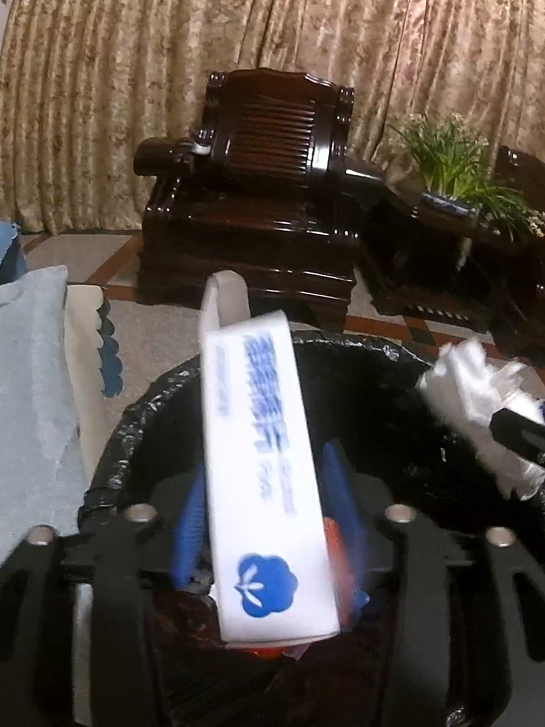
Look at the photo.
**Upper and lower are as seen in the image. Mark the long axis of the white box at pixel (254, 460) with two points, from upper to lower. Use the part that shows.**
(235, 270) and (279, 646)

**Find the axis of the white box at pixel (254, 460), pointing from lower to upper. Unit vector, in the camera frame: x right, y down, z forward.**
x=-0.13, y=-0.81, z=0.58

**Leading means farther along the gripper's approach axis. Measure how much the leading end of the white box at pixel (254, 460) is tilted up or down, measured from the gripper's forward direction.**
Up by 40°.

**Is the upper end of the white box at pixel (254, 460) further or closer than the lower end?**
Further.

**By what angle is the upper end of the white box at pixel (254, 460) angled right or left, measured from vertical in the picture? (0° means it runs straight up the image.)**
Left by 7°.

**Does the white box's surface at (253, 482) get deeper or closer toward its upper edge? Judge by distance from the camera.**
Deeper.

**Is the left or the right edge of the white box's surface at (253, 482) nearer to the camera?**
Right.

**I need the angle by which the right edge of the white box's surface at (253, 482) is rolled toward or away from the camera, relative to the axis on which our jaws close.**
Toward by 18°.

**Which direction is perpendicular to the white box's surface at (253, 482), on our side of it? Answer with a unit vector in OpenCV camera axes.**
x=-0.29, y=-0.51, z=-0.81

